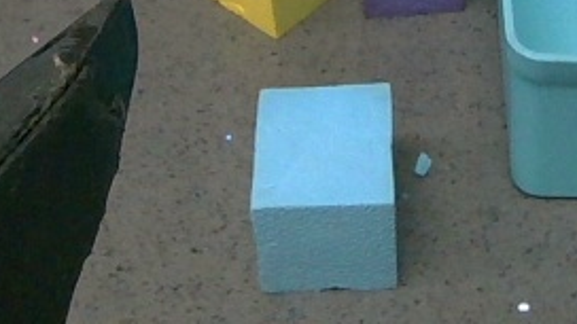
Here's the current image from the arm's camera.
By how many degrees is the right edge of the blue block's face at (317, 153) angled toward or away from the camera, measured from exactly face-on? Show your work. Normal (right, down, forward): [-0.10, -0.58, -0.81]
Result: toward by 6 degrees
